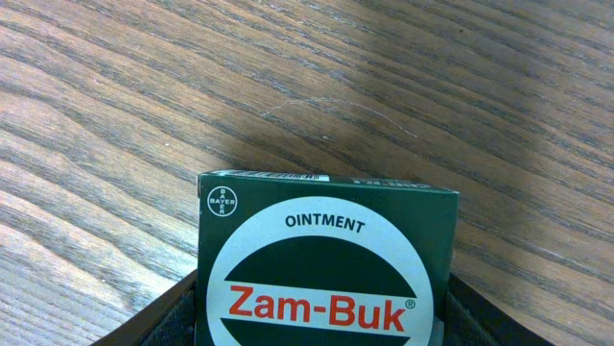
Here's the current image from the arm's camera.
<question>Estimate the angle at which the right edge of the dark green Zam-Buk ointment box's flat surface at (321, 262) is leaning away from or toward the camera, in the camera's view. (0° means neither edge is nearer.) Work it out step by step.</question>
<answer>Normal (right, down, forward): [-0.06, 0.02, -1.00]
Result: 1° toward</answer>
